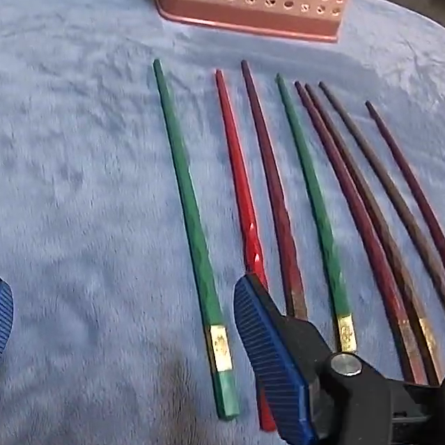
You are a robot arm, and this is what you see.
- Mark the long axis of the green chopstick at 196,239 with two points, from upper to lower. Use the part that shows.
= 156,59 and 229,419
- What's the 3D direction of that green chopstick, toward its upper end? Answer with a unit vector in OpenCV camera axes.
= [-0.21, -0.79, 0.57]
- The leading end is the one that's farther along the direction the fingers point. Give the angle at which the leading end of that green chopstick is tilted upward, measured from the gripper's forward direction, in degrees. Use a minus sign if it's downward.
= 30
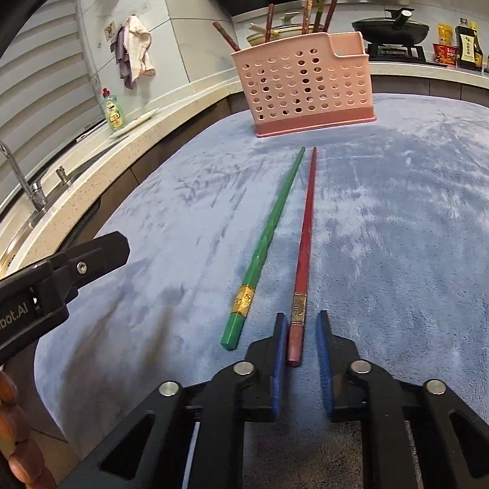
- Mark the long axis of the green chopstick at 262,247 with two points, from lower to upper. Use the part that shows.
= 227,349 and 303,147
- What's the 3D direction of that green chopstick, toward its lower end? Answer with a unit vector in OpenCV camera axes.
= [-0.32, 0.72, -0.62]
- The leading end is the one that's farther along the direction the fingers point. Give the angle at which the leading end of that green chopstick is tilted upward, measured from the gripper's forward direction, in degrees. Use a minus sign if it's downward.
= 35
